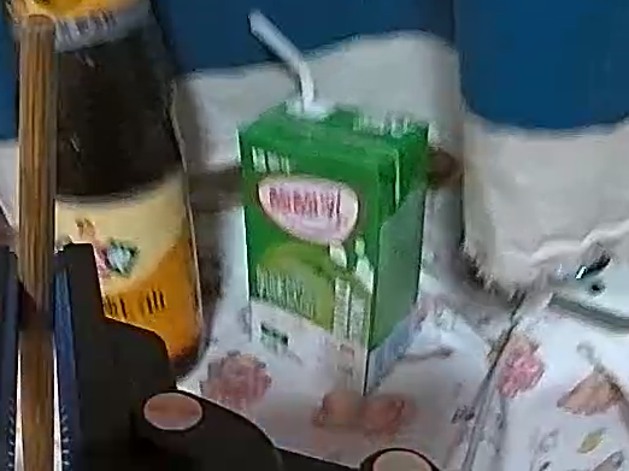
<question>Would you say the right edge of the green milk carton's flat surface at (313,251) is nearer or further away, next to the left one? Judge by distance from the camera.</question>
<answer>nearer</answer>
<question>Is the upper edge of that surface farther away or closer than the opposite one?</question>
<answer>closer</answer>
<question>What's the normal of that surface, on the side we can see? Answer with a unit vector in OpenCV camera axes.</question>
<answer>x=-0.56, y=0.46, z=-0.69</answer>
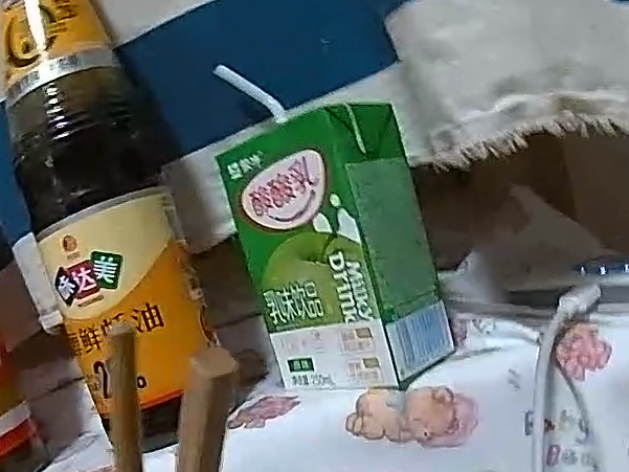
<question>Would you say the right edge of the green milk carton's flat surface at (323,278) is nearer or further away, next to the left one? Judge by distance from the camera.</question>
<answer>nearer</answer>
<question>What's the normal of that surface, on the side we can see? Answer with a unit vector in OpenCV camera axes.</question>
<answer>x=-0.68, y=0.18, z=-0.71</answer>
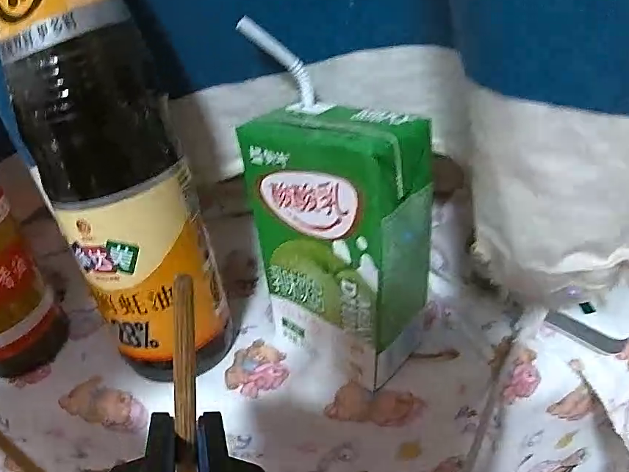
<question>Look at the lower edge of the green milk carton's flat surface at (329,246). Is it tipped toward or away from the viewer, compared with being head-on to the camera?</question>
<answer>away</answer>
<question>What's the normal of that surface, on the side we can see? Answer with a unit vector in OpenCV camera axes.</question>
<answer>x=-0.64, y=0.43, z=-0.63</answer>
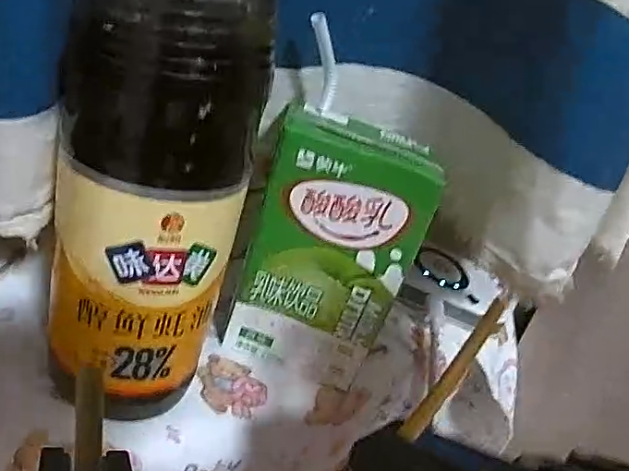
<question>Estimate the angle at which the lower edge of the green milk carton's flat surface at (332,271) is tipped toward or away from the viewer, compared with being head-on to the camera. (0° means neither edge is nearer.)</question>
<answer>away by 29°</answer>
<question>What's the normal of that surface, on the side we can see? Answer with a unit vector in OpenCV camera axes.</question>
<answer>x=-0.08, y=0.44, z=-0.89</answer>
